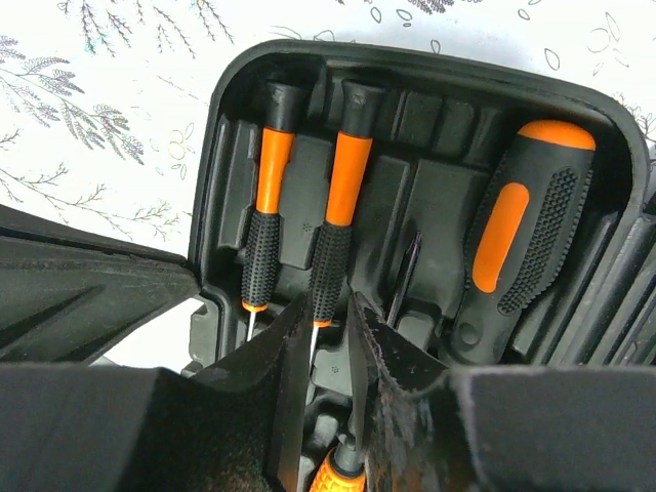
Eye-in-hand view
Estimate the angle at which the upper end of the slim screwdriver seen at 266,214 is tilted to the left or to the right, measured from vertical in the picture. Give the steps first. Ends: upper 285,84; lower 249,341
Result: right by 8°
